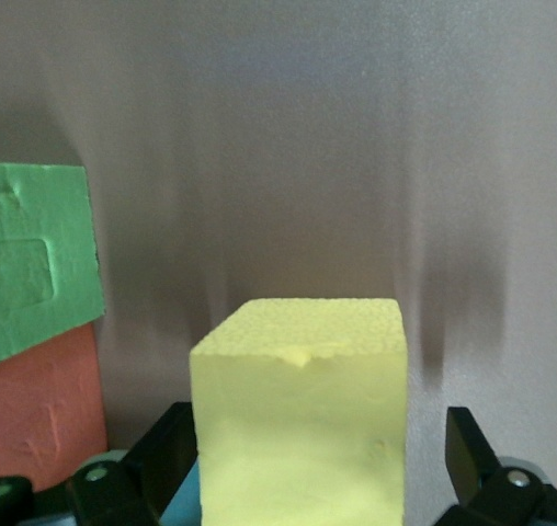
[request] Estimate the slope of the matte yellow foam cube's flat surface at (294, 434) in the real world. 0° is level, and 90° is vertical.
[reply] 2 deg.
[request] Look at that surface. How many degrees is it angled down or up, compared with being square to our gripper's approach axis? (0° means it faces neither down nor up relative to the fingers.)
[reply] 6 deg down.
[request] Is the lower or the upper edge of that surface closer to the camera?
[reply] The upper edge.
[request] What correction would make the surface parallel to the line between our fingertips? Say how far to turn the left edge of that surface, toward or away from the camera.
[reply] Turn it 2 deg toward the camera.
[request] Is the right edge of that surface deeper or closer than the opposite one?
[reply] Closer.
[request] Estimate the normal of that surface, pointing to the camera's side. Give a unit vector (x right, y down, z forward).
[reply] (-0.19, 0.17, -0.97)
